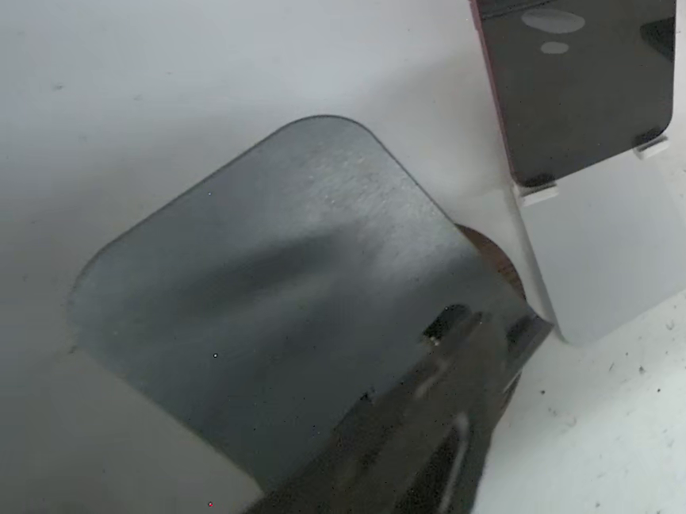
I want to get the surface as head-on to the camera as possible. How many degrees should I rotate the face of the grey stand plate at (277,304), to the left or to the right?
turn it left by 3°
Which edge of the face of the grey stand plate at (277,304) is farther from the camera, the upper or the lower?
lower
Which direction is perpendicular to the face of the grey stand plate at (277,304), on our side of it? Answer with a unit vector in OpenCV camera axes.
(0.11, 0.12, -0.99)
